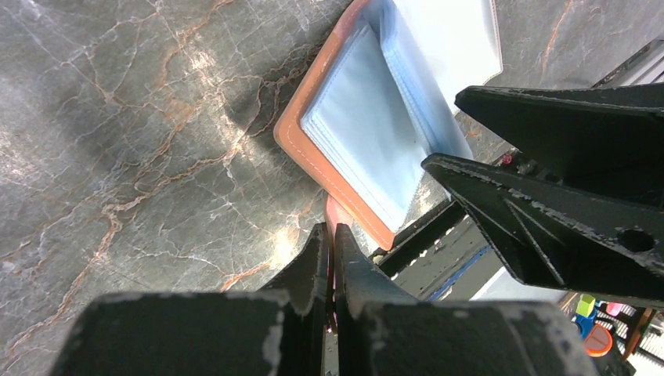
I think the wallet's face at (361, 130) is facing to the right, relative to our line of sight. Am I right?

Yep

